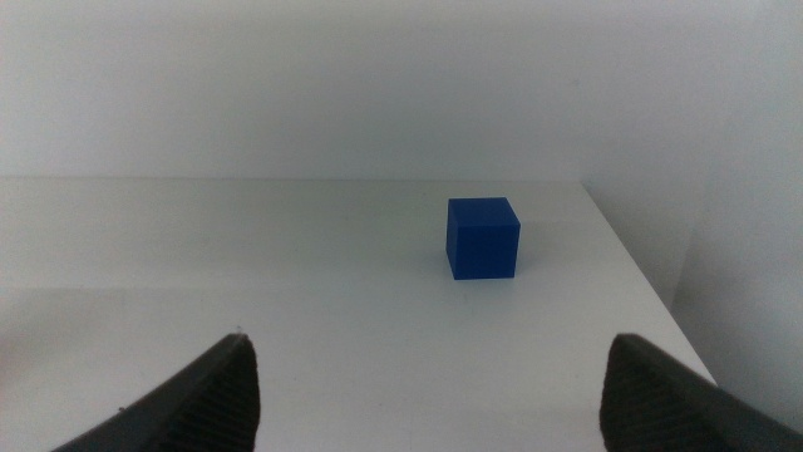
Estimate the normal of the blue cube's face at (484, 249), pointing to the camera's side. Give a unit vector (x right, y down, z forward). (0.06, 0.52, -0.85)
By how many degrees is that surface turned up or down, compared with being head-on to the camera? Down by 34°
